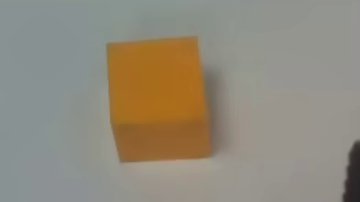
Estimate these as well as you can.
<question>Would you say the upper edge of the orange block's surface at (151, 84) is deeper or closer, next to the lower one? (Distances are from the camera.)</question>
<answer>Deeper</answer>
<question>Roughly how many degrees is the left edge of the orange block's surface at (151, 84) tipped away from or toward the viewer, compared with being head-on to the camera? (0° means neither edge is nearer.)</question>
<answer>Away by 4 degrees</answer>
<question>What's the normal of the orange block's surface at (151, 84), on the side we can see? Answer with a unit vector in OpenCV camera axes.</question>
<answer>[-0.03, -0.46, -0.89]</answer>
